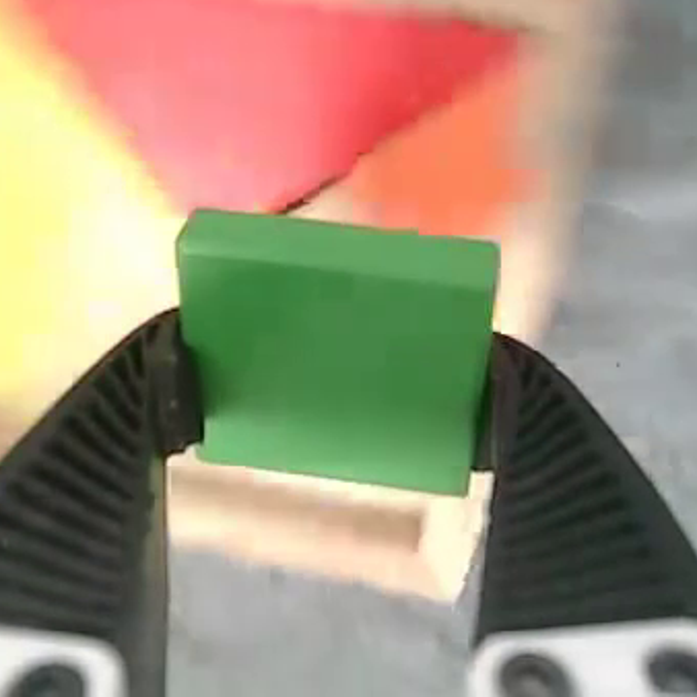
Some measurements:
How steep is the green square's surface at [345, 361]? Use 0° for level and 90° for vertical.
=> 12°
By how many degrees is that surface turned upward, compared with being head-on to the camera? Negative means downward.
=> -37
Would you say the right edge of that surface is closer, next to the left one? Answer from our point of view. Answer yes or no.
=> yes
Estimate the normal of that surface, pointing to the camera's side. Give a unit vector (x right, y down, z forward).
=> x=-0.16, y=0.58, z=-0.80
